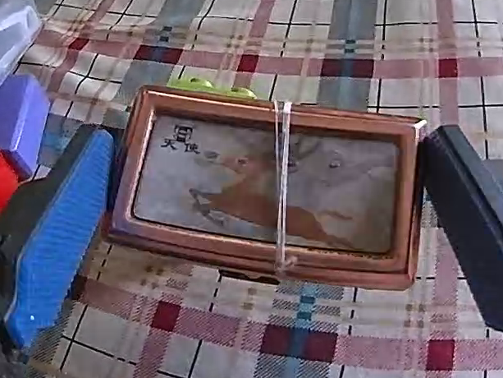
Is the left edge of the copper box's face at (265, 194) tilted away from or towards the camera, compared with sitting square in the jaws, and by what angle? 4 degrees away
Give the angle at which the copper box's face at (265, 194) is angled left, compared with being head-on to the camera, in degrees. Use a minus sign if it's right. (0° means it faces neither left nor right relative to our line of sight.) 4
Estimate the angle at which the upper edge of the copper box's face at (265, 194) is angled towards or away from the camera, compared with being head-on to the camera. 12 degrees away
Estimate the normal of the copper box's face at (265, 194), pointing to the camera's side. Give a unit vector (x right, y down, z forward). [-0.09, -0.23, -0.97]
